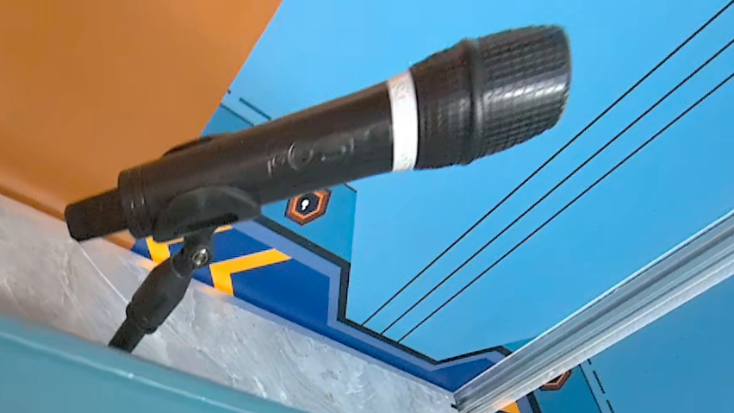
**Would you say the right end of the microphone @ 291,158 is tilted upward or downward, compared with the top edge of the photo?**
Upward

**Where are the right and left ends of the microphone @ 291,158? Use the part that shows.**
570,72 and 68,228

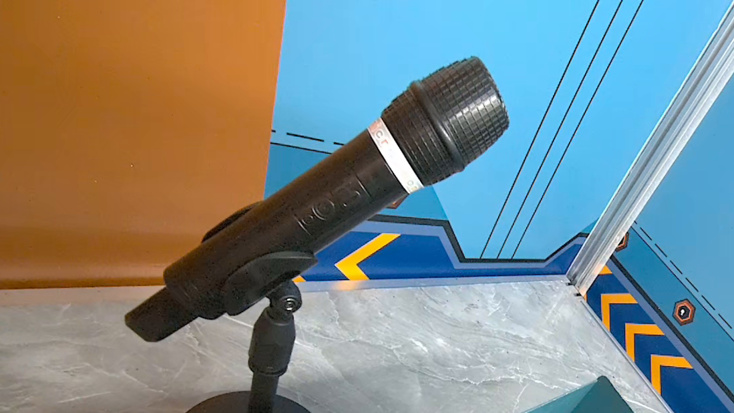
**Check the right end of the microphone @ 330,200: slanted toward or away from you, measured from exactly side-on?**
Toward me

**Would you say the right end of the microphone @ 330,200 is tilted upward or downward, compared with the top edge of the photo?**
Upward

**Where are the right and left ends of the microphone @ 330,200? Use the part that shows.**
495,84 and 139,335

